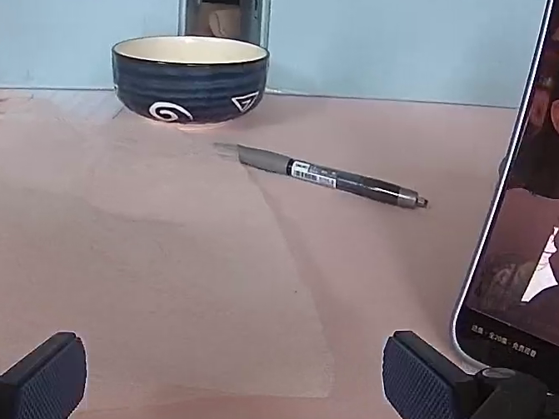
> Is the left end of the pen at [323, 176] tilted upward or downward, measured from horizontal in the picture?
up
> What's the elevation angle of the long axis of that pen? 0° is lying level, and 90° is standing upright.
1 degree
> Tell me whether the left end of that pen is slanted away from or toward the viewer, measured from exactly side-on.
away
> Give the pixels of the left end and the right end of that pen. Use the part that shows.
[219, 148] and [427, 204]
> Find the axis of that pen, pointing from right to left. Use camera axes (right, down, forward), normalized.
[-0.88, -0.27, 0.39]
